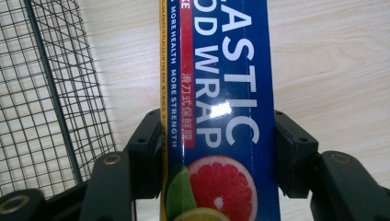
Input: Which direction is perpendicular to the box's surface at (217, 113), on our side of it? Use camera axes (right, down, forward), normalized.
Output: (0.11, -0.17, -0.98)
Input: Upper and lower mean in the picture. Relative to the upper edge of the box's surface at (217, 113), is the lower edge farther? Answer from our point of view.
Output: Nope.
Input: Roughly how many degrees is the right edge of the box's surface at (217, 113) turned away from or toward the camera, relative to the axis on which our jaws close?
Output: Away by 6 degrees.
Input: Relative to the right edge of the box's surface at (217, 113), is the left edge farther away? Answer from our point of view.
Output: Nope.
